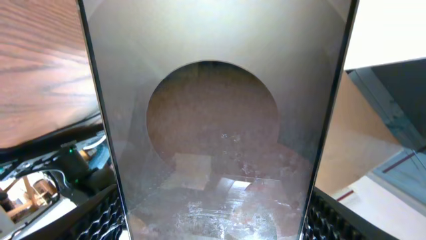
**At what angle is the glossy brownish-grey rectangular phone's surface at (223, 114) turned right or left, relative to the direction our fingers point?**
left by 3 degrees

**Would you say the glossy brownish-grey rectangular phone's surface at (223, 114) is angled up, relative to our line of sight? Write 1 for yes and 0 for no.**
0

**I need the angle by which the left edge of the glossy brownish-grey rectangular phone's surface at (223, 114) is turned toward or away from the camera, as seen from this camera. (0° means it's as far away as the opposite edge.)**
away by 1 degree

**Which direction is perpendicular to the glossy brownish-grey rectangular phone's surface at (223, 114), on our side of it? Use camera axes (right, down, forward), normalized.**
(-0.06, 0.37, -0.93)

